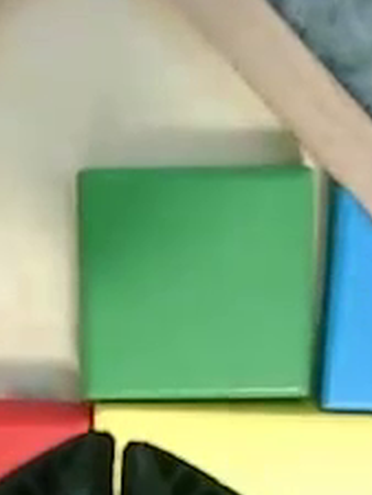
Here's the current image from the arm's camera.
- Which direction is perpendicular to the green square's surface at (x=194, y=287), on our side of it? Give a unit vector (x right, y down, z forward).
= (-0.01, 0.13, -0.99)
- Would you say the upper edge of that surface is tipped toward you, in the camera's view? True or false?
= True
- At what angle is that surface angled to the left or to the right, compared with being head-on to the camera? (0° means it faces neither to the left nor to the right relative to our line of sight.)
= 0°
